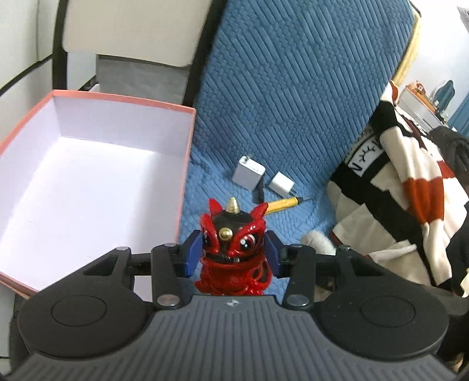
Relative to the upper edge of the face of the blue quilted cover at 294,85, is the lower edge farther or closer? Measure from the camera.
farther
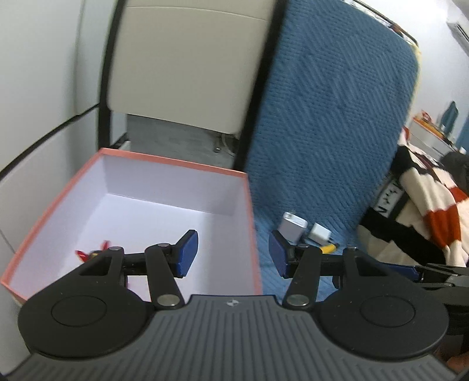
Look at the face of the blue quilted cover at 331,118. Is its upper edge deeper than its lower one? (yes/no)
no
